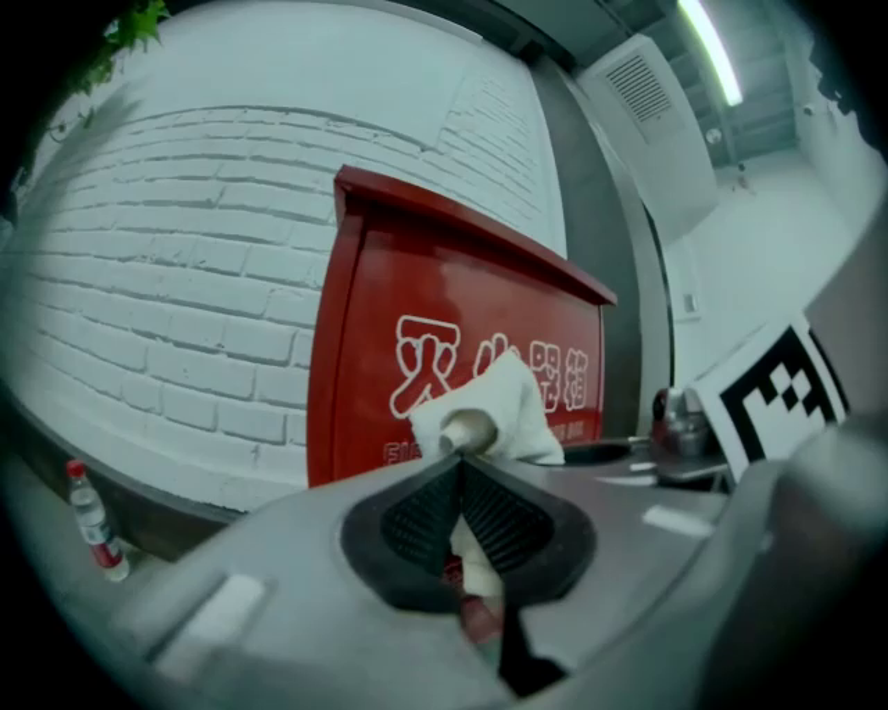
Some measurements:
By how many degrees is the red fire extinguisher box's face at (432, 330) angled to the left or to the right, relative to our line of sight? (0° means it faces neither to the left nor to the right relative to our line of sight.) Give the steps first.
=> Normal (right, down, forward): (0.41, -0.07, -0.91)
Result: Right by 21°.
